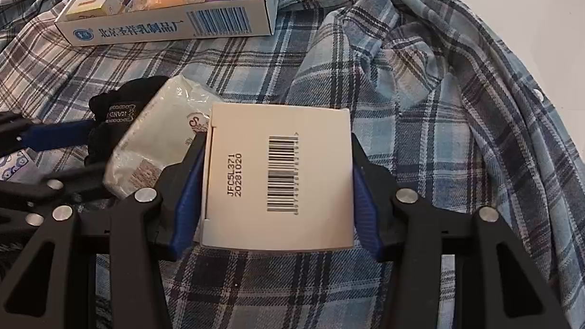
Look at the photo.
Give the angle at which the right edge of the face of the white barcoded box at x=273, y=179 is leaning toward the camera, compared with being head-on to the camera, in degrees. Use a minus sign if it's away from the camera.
-4
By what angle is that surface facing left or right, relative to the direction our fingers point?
5° right
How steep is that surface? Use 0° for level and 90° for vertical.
21°
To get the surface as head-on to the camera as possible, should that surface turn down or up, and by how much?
turn it 6° down
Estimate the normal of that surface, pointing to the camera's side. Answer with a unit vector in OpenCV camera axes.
[0.13, -0.15, -0.98]
